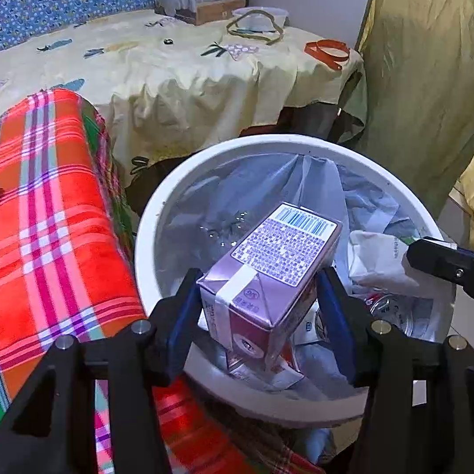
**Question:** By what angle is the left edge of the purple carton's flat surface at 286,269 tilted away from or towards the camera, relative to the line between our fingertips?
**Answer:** 2° towards the camera.

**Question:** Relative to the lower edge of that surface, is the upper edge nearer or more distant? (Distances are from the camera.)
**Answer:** More distant.

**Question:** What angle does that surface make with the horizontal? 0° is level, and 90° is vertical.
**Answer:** 10°.

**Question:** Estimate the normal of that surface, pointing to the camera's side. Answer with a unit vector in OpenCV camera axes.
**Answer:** [-0.01, -0.69, -0.72]

